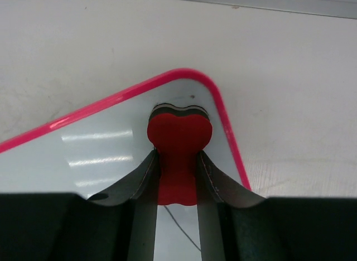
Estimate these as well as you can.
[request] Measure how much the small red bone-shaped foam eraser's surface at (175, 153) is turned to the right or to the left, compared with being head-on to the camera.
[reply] 0°
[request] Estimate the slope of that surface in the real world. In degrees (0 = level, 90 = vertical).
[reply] 30°
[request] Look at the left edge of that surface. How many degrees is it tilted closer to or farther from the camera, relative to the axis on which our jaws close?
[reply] closer by 1°
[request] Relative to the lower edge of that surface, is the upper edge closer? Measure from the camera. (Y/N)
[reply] Y
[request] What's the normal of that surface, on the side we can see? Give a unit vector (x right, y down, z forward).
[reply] [0.02, 0.42, -0.91]
